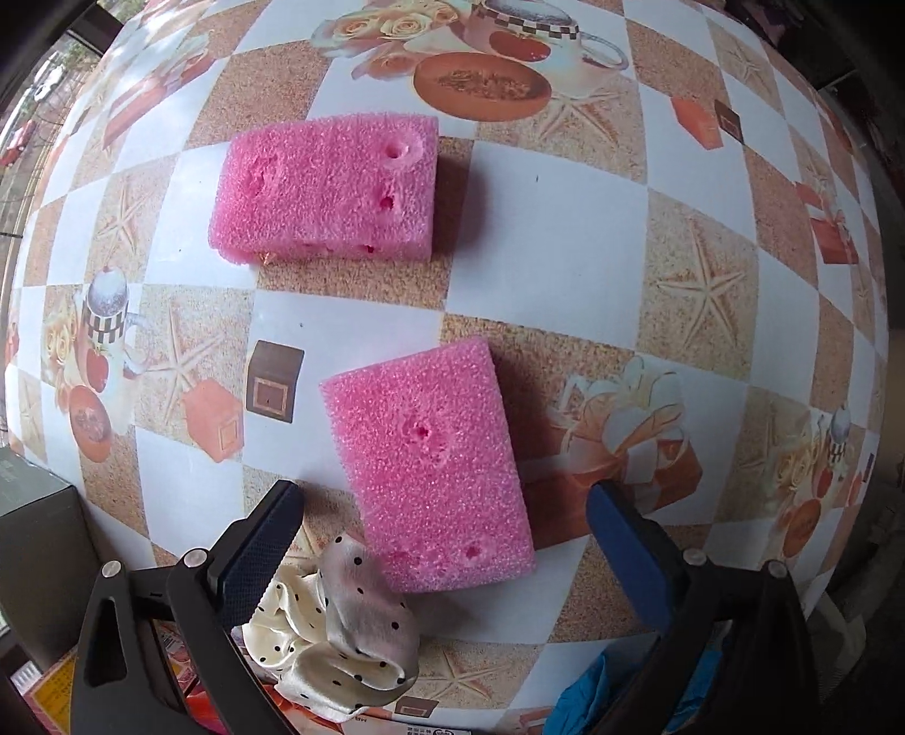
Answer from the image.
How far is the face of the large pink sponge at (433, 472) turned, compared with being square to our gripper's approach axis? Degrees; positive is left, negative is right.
6
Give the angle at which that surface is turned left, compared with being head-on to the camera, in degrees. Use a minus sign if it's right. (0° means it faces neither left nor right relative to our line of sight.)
7
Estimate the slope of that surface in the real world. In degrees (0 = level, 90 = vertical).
5°
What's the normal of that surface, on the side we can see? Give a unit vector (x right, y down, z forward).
(-0.07, 0.06, -1.00)
